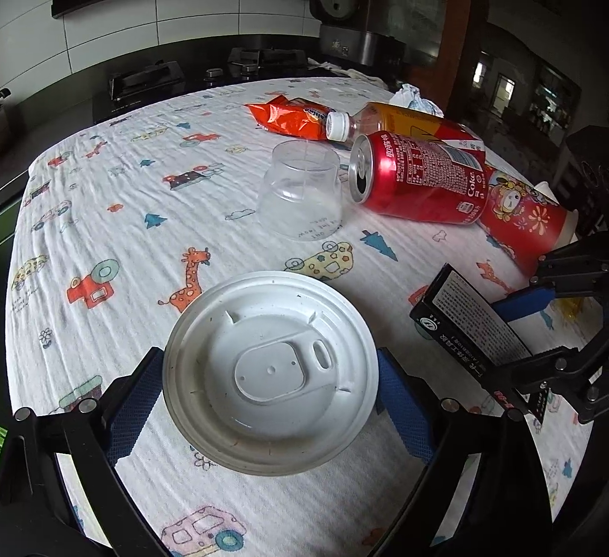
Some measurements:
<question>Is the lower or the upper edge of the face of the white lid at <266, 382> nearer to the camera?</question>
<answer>lower</answer>
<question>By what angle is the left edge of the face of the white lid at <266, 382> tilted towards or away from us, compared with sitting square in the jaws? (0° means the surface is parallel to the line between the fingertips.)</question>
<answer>3 degrees away</answer>
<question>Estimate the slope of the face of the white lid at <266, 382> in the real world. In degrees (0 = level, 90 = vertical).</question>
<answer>5 degrees</answer>
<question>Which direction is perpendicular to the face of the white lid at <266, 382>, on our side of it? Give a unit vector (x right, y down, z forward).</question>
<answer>x=0.08, y=-0.53, z=-0.84</answer>
